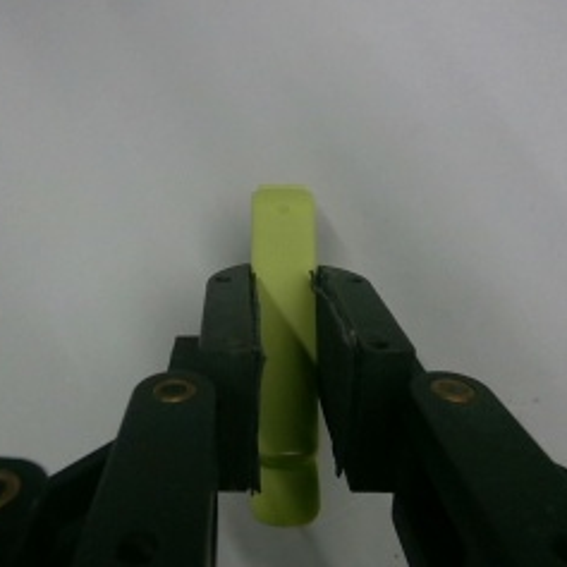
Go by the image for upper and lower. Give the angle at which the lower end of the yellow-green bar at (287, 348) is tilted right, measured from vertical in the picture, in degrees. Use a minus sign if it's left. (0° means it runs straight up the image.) 1
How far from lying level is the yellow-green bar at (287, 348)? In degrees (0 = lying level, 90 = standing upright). 2 degrees.
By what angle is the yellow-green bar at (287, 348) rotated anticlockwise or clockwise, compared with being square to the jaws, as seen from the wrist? Anticlockwise by 1 degree.
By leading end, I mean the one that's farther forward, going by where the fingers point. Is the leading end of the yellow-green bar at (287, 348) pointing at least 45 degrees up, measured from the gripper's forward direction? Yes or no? Yes.
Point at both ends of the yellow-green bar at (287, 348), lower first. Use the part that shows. (291, 525) and (282, 184)
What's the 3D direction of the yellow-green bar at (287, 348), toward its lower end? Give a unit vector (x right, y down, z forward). (0.02, 0.98, -0.20)
